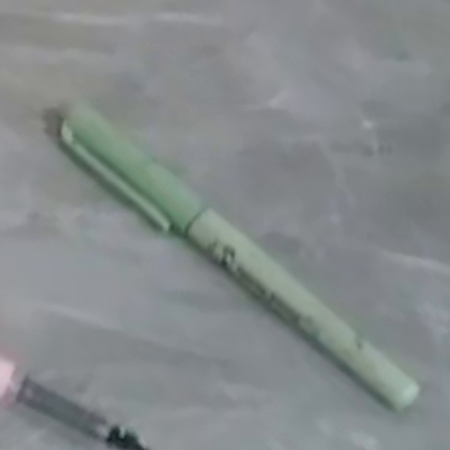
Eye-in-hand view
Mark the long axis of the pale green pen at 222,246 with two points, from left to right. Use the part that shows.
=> 52,111 and 416,399
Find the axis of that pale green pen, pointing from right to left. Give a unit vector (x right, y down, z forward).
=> [-0.76, -0.61, 0.20]
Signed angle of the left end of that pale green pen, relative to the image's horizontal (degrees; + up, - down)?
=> 38
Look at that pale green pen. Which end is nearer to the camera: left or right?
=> Right
